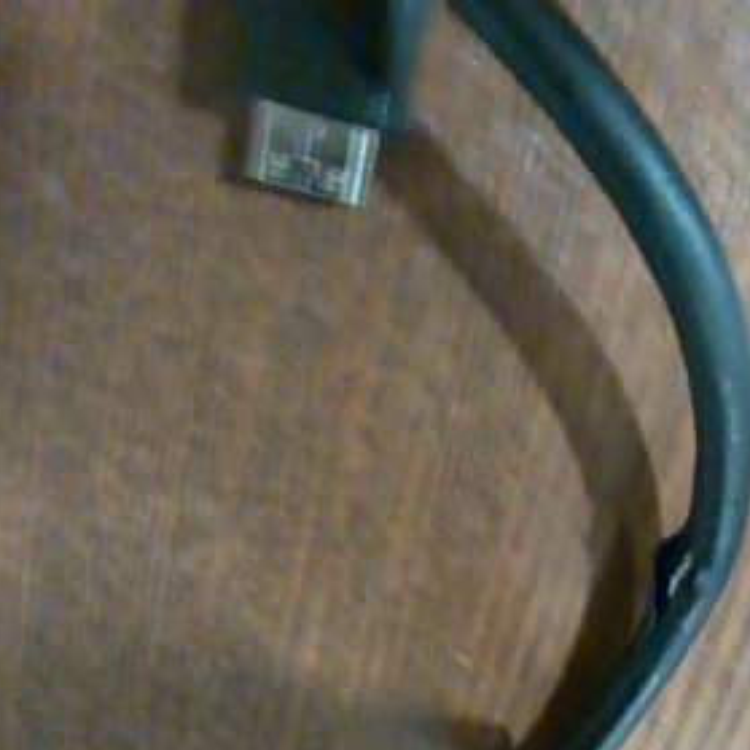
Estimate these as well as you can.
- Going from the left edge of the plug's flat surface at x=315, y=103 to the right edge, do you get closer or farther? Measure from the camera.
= closer
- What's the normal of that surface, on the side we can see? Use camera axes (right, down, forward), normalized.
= [-0.19, 0.22, -0.96]
